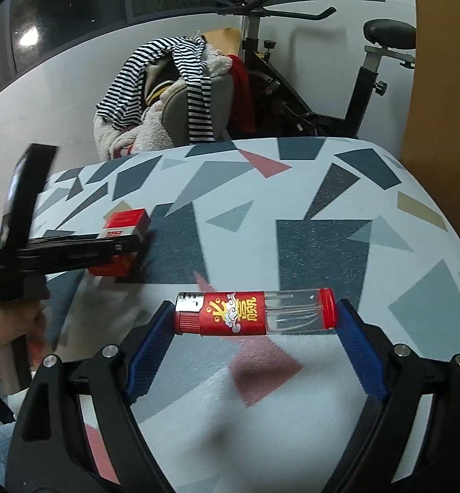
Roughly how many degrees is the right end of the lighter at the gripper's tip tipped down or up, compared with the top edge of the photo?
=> up by 2°
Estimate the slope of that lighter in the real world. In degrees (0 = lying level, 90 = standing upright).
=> 7°
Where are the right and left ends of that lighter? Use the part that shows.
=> (337, 308) and (173, 314)
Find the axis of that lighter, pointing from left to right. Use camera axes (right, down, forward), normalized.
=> x=1.00, y=-0.02, z=-0.05
